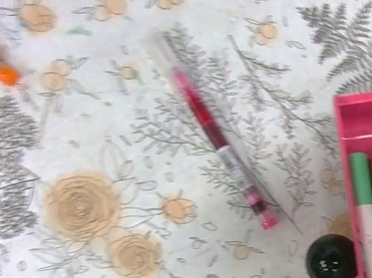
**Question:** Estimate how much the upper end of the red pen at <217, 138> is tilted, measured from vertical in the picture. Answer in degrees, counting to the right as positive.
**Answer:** -32

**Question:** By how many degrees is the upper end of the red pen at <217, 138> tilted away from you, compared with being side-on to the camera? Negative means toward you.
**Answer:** 16

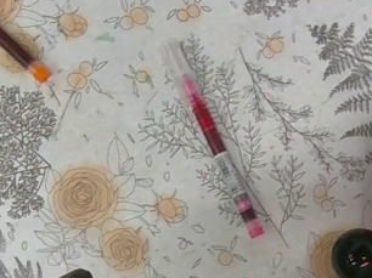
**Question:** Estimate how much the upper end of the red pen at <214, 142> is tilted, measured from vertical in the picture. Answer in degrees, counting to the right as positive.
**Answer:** -24

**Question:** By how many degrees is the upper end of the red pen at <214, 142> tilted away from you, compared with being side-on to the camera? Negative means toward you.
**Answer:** 14

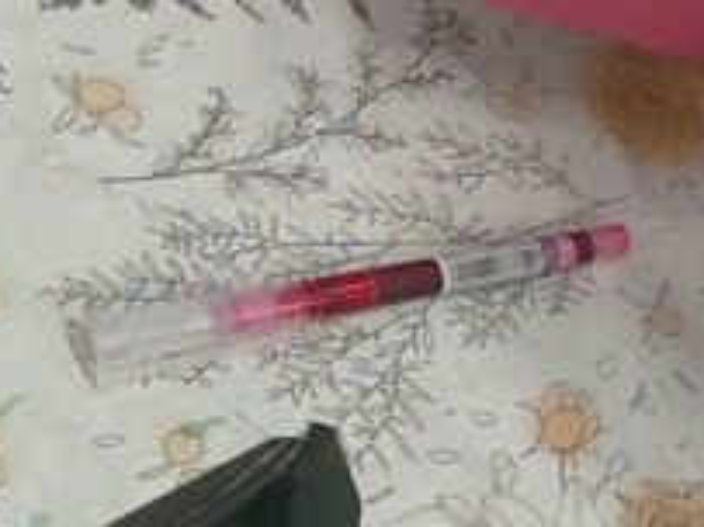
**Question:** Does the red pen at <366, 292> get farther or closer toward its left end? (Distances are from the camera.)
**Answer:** Closer

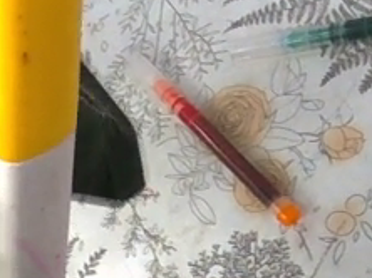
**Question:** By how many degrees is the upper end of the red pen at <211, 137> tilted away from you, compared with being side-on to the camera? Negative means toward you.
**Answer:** 41

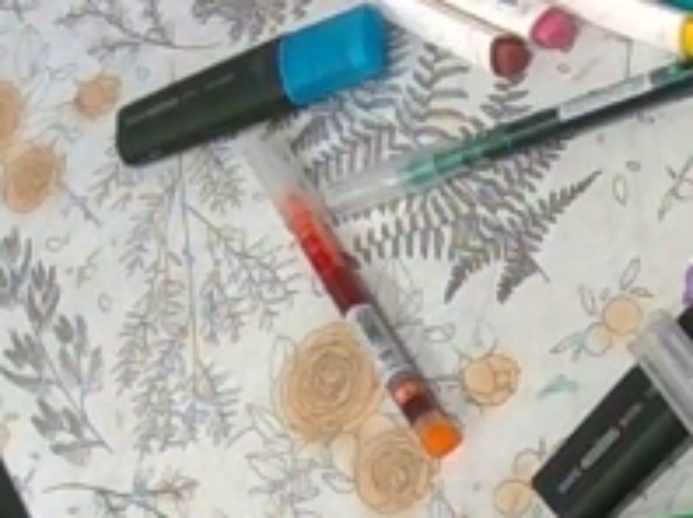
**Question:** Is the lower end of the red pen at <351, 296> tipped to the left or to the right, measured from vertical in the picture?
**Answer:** Right

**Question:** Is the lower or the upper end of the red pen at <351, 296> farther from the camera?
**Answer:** Upper

